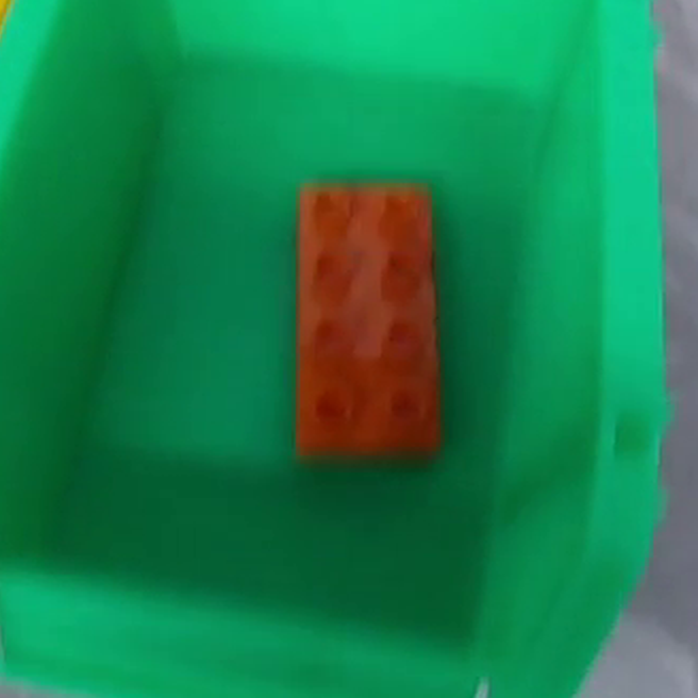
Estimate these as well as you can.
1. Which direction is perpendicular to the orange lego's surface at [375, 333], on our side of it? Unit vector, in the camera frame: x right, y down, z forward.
x=-0.05, y=-0.30, z=-0.95
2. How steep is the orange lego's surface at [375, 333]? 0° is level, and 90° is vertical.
3°.
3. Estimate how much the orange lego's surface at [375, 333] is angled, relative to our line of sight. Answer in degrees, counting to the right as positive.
-1
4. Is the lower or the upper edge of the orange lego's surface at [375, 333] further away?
Upper.
